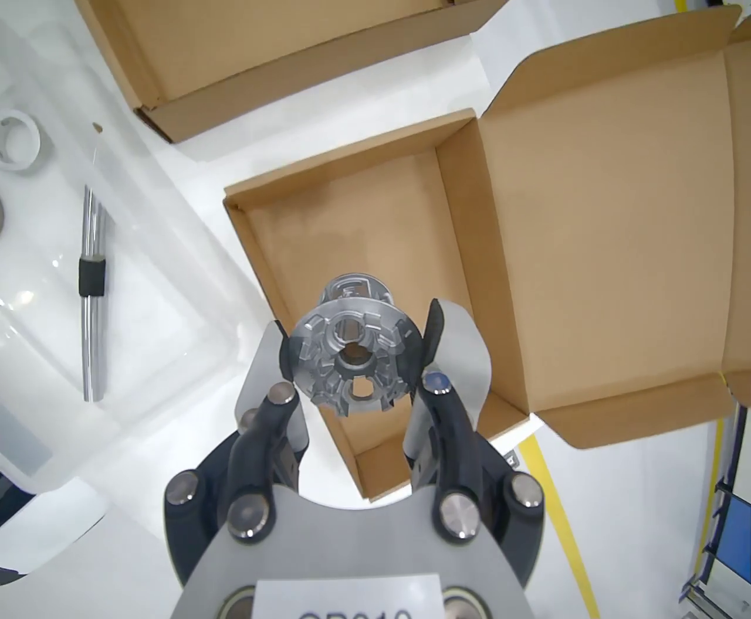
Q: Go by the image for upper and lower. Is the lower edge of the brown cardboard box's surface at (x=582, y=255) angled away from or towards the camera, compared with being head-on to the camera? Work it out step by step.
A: Normal (right, down, forward): (-0.17, 0.39, -0.91)
Result: Away
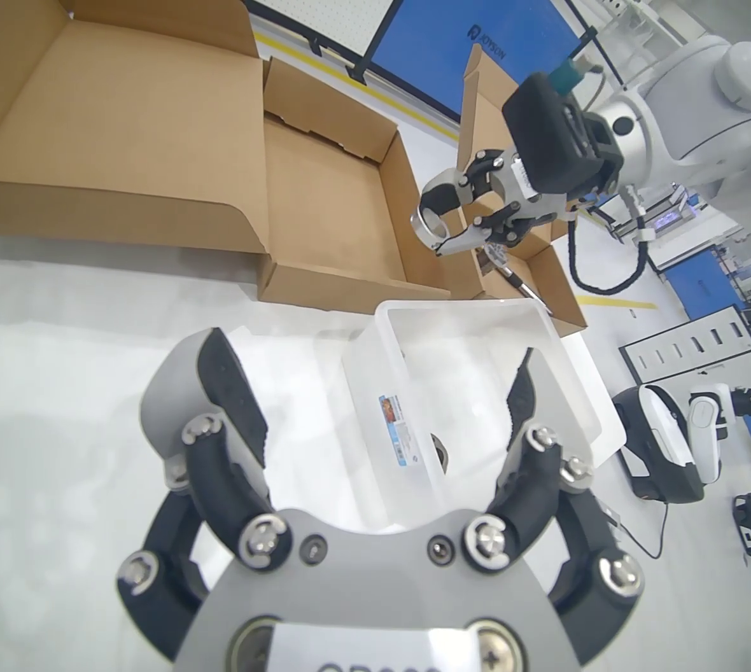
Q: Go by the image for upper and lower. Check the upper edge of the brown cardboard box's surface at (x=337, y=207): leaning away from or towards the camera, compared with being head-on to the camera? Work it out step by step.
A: Normal (right, down, forward): (0.53, -0.39, -0.75)
Result: Away
